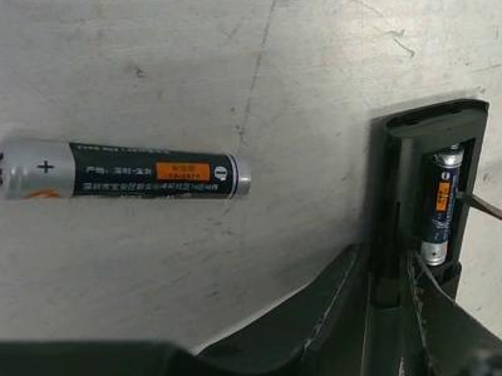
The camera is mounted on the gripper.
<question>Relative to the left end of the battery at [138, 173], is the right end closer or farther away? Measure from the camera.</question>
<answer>Farther away</answer>
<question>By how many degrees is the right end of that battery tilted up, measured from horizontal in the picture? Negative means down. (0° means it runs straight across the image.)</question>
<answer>-3</answer>
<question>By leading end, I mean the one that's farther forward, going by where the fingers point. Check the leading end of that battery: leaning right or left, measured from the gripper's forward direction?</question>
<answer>Right</answer>
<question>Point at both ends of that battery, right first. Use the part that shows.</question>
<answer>[250, 178] and [0, 166]</answer>
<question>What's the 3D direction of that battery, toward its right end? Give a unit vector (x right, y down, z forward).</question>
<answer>[0.90, 0.03, 0.44]</answer>
